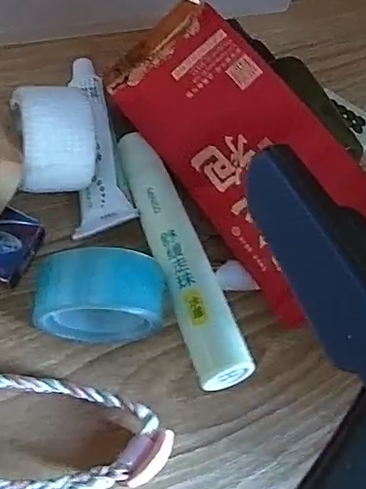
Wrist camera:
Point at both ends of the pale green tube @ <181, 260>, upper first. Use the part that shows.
<128, 133> and <231, 386>
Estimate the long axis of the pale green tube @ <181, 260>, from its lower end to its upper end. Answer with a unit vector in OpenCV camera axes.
[-0.33, -0.76, 0.56]
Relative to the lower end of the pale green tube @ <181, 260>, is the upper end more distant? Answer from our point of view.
yes
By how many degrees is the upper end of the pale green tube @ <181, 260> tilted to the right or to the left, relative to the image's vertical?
left by 22 deg
